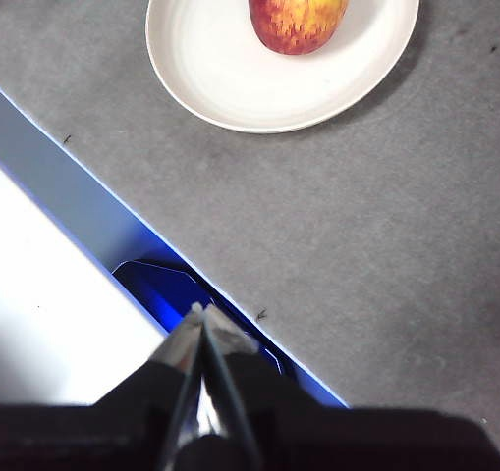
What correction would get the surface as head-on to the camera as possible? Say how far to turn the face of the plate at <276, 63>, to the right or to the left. Turn it right by 6°.
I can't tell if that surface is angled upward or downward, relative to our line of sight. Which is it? Up.
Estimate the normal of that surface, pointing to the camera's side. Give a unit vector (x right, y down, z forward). [-0.13, -0.21, -0.97]
